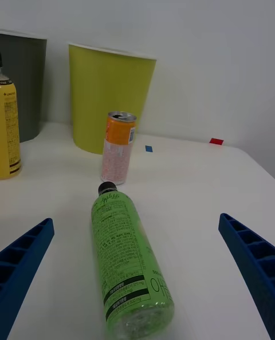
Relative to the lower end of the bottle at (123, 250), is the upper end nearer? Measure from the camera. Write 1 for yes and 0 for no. 0
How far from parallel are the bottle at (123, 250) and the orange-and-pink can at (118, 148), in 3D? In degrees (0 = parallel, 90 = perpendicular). 89°
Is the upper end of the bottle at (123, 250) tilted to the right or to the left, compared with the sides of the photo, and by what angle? 14° to the left
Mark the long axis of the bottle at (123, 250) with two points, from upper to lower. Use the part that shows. (107, 181) and (144, 336)
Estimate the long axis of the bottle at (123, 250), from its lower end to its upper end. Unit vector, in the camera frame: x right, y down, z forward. [-0.25, -0.55, 0.80]
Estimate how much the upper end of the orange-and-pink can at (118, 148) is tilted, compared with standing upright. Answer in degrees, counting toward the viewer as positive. 0
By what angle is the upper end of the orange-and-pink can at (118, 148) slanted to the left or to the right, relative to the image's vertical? 8° to the right
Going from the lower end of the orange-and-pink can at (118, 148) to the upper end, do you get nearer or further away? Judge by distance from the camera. Nearer
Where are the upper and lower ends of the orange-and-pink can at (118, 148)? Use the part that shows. (123, 112) and (113, 184)
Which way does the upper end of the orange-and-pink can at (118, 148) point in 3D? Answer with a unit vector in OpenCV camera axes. [0.17, -0.85, -0.50]
